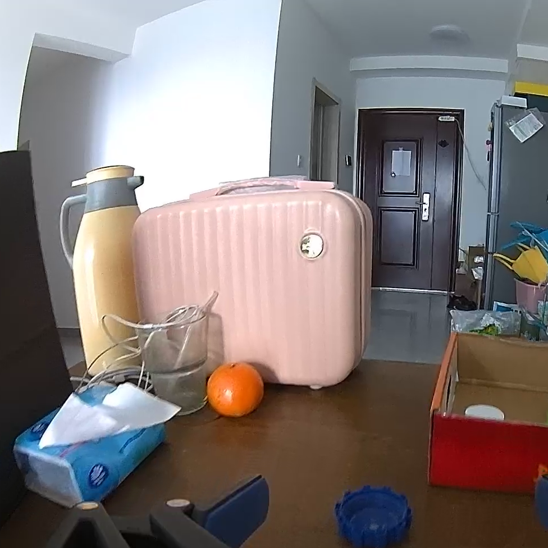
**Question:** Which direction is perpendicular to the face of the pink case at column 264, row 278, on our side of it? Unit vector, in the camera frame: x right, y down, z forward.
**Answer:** (-0.35, 0.16, -0.92)

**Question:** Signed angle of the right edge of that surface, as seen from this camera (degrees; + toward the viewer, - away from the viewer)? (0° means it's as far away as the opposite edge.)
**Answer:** 22

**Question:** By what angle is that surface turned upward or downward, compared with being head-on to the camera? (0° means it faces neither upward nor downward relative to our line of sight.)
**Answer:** 11° down

